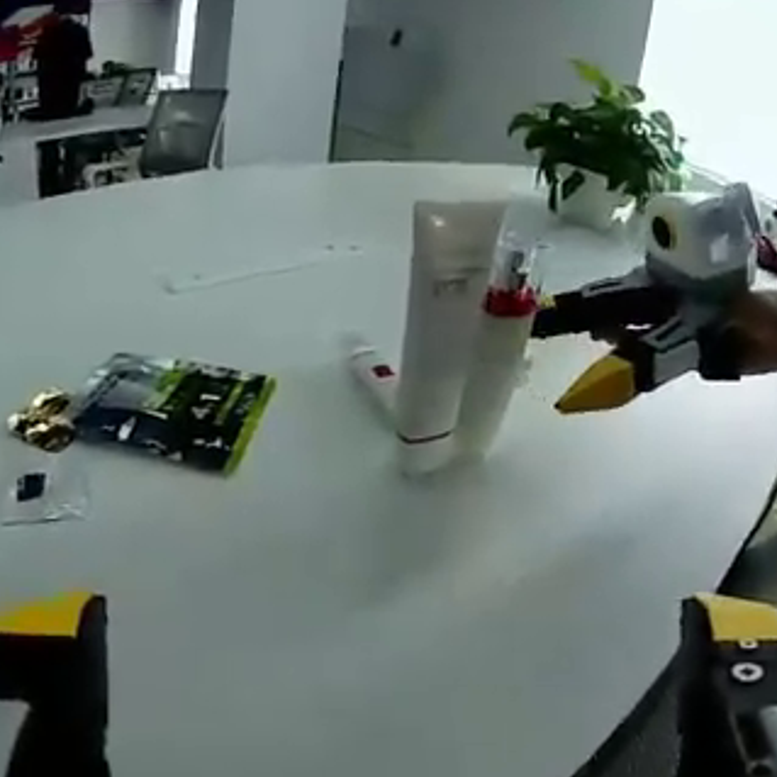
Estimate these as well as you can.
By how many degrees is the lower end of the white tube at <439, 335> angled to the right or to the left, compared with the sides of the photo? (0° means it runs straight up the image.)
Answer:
9° to the left
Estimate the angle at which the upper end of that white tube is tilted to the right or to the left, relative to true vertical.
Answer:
2° to the left
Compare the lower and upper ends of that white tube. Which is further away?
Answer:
the lower end
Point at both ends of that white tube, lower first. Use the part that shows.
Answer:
<416, 475> and <459, 196>
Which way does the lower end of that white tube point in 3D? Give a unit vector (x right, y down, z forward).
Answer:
x=-0.09, y=0.83, z=0.55
